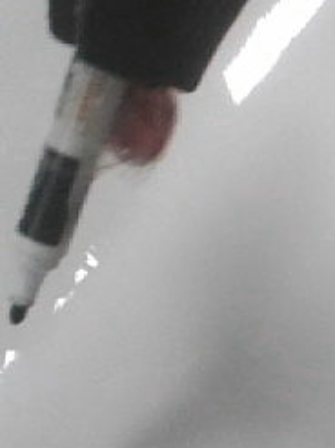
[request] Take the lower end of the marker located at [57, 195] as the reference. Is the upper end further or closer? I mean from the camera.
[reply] Closer.
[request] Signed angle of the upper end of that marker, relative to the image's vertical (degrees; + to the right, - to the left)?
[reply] 18
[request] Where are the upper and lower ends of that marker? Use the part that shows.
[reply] [99, 67] and [14, 323]
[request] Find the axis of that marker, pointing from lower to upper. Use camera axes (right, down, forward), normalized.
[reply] (0.32, -0.85, -0.41)
